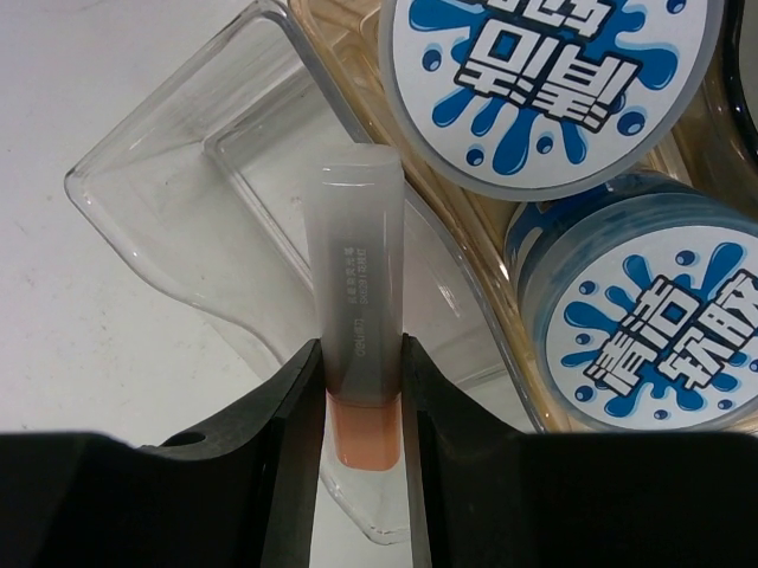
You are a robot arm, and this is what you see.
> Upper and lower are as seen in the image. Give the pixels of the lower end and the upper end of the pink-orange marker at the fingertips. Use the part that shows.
x=365, y=471 and x=353, y=144
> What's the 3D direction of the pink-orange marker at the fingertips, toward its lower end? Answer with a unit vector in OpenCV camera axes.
x=0.01, y=0.84, z=0.54
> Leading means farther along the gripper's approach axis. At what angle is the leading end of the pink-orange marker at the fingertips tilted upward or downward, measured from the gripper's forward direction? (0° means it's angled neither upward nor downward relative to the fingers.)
73 degrees up
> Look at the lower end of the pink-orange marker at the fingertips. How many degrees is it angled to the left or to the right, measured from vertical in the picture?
2 degrees right
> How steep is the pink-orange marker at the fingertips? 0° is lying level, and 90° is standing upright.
8 degrees
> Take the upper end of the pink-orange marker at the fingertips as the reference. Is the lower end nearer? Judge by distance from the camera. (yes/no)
no
